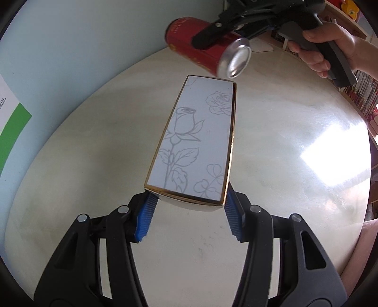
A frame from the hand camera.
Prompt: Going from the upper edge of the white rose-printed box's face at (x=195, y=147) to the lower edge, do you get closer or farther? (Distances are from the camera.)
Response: Closer.

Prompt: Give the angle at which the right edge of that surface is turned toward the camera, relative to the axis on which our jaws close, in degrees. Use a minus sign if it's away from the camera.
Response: 4

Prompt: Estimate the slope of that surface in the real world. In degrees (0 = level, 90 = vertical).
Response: 2 degrees.

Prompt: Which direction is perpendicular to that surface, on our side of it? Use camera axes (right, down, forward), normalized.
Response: x=-0.06, y=-0.39, z=-0.92

